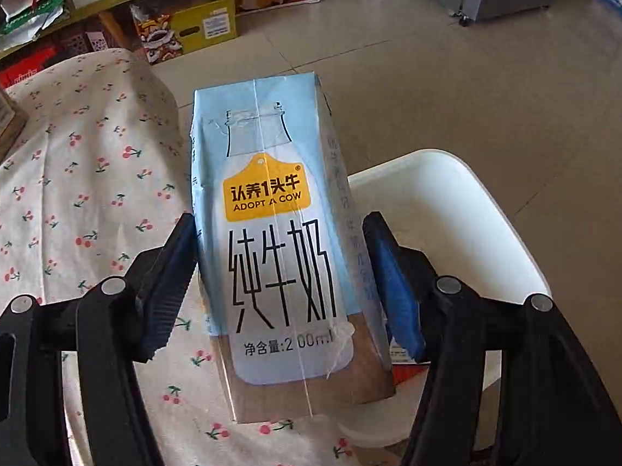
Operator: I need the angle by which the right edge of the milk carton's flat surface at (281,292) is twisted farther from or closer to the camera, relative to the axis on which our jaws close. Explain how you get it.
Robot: Normal (right, down, forward): [0.04, -0.32, -0.95]
Line between the fingertips: [0.99, -0.01, 0.10]
Result: closer by 3 degrees
